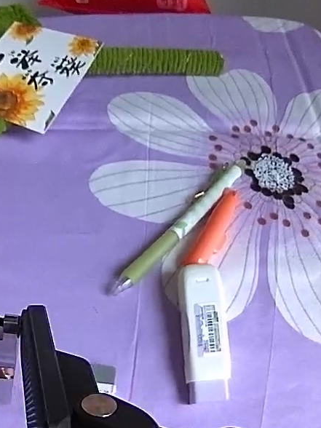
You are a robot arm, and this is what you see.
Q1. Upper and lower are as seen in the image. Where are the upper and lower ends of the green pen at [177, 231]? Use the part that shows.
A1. [238, 164] and [112, 295]

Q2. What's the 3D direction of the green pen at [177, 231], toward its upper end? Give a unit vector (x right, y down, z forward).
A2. (0.64, -0.62, 0.46)

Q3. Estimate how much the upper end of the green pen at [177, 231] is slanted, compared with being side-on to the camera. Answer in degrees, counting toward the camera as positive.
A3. -28

